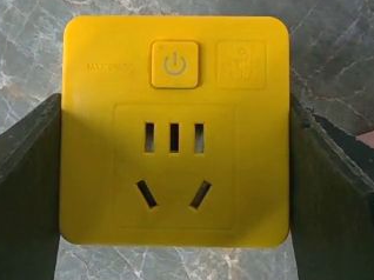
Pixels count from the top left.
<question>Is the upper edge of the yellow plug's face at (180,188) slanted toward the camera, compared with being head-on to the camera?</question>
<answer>Yep.</answer>
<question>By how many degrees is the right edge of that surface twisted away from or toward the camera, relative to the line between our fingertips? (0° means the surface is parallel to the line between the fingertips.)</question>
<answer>0°.</answer>
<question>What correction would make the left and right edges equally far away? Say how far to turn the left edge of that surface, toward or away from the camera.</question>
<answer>0°.</answer>
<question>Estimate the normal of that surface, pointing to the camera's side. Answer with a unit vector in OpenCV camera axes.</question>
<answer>x=0.01, y=0.11, z=-0.99</answer>
